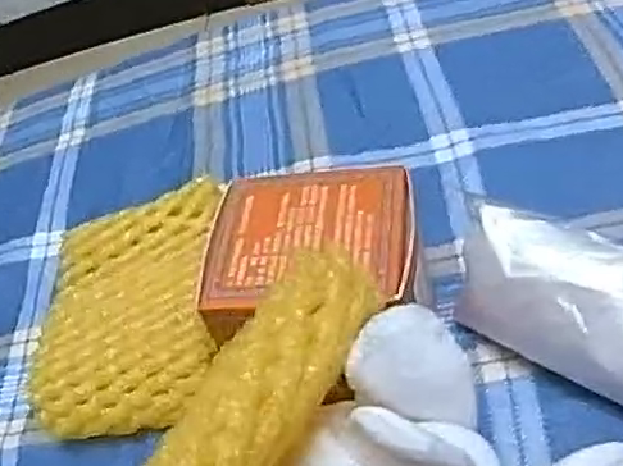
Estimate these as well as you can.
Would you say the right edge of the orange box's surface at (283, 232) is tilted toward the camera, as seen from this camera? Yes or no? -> yes
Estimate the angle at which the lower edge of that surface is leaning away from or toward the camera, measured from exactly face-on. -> 43 degrees toward the camera
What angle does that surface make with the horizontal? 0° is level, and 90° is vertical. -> 4 degrees
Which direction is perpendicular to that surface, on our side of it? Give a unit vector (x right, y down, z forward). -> (-0.23, -0.66, -0.72)
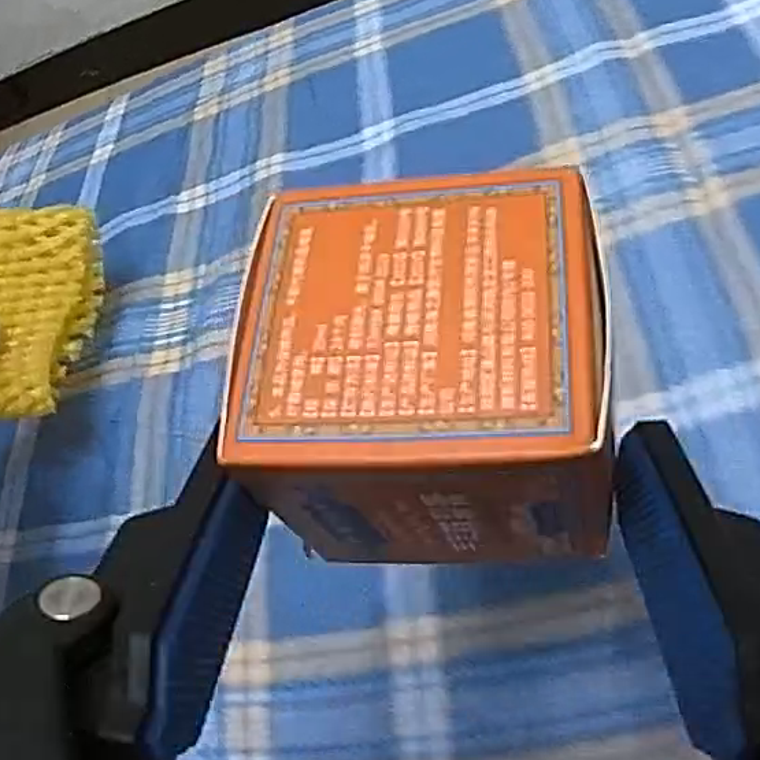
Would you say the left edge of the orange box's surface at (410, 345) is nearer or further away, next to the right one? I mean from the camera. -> further away
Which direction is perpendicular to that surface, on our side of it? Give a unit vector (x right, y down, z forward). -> (-0.26, -0.42, -0.87)
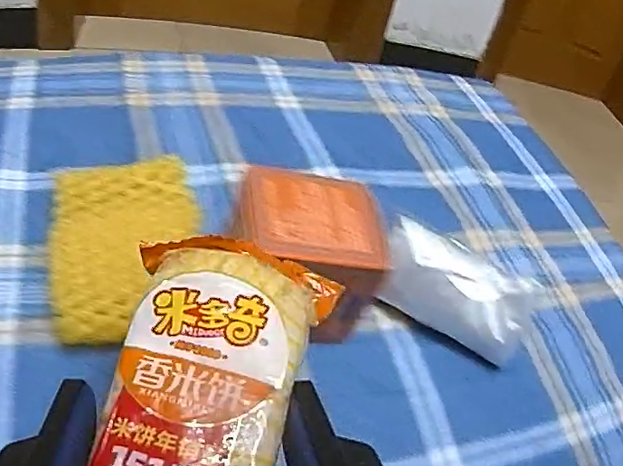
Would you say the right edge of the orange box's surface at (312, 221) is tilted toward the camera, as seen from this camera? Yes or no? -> no
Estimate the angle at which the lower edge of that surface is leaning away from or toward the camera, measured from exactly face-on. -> 46 degrees toward the camera
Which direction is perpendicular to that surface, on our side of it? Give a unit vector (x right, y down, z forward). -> (0.30, -0.67, -0.68)
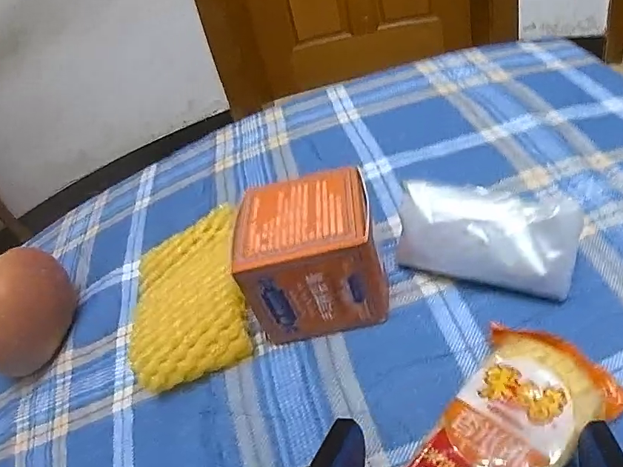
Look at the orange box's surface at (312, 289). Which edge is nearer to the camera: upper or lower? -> the upper edge
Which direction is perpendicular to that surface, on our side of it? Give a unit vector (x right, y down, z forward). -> (0.01, 0.65, -0.76)
